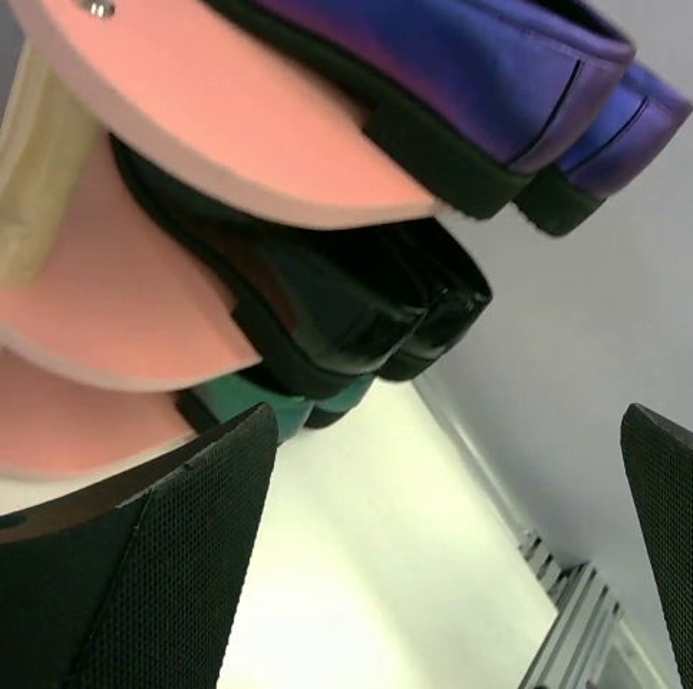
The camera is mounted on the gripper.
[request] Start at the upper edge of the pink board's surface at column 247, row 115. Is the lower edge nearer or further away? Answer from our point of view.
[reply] nearer
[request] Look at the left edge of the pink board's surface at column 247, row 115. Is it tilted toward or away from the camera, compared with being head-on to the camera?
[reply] toward the camera
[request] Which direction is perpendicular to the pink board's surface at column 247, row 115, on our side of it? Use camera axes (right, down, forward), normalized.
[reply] x=0.54, y=-0.45, z=-0.71
